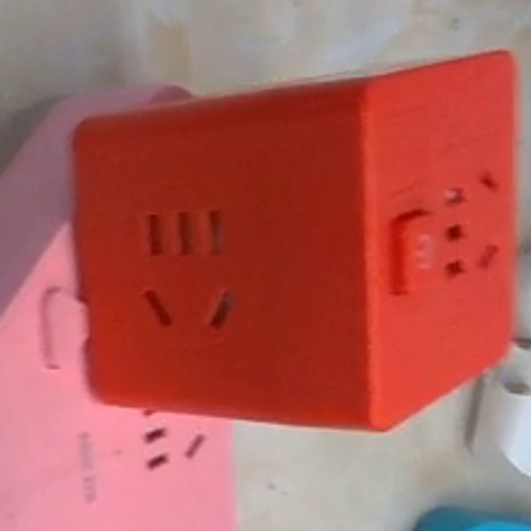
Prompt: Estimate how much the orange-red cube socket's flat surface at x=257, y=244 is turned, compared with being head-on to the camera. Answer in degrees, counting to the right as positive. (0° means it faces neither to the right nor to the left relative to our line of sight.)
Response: -30

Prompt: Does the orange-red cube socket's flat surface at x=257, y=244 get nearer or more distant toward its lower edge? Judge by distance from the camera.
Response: more distant

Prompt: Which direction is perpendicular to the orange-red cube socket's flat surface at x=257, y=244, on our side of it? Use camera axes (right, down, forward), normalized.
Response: (-0.49, 0.16, -0.86)

